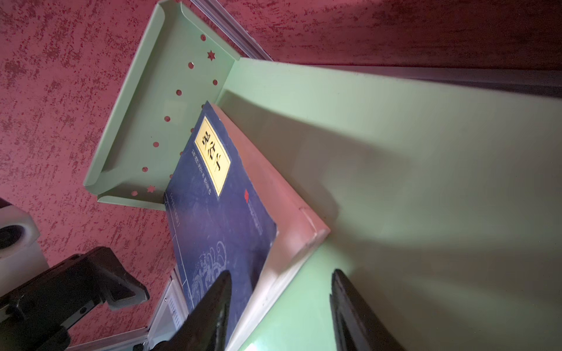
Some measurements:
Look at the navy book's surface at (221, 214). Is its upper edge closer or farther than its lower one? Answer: farther
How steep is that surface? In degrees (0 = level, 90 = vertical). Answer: 5°
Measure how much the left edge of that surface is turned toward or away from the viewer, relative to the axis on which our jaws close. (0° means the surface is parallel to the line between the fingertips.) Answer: away by 45°
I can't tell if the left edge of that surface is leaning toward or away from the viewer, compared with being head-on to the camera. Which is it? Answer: away
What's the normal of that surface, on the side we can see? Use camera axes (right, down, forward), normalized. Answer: (-0.70, -0.19, -0.69)
